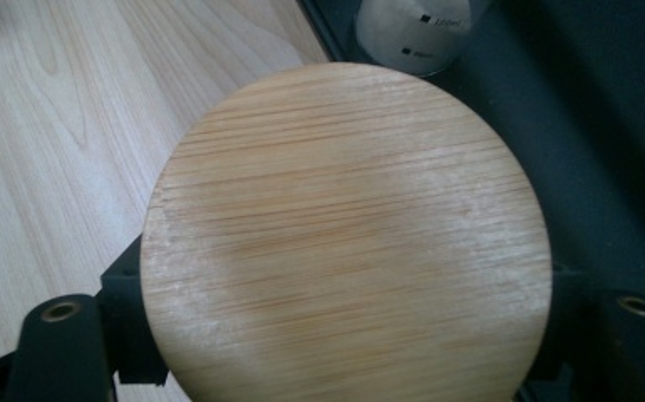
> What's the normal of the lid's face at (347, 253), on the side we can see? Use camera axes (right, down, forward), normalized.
[0.11, -0.13, -0.99]
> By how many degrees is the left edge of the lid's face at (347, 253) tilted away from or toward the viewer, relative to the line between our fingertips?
1 degree toward the viewer
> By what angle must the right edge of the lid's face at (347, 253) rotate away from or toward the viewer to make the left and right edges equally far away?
Turn it 10 degrees toward the viewer
